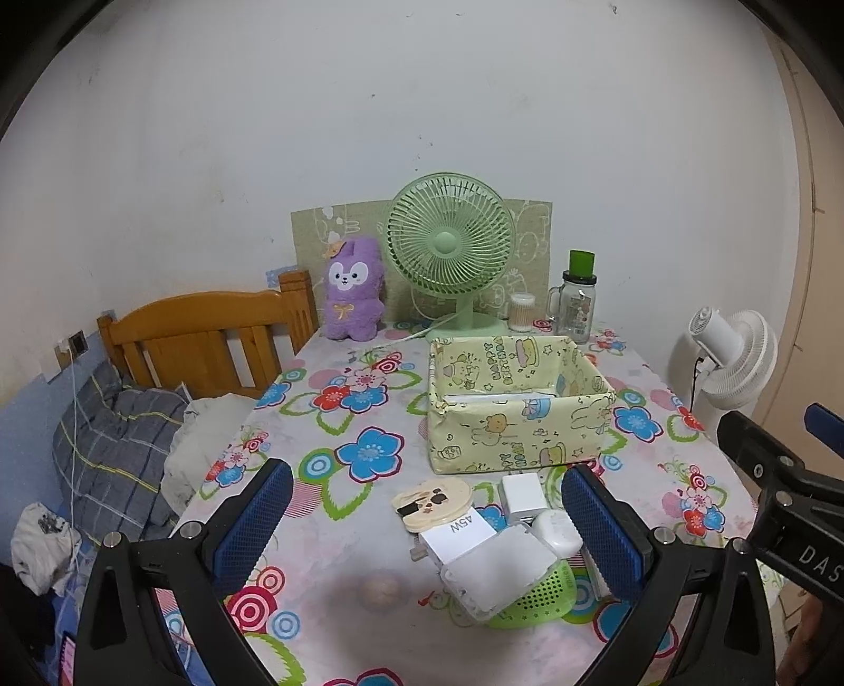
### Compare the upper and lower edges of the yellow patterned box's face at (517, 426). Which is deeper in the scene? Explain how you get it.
Normal (right, down, forward): [-0.02, 0.45, -0.89]
Result: The lower edge.

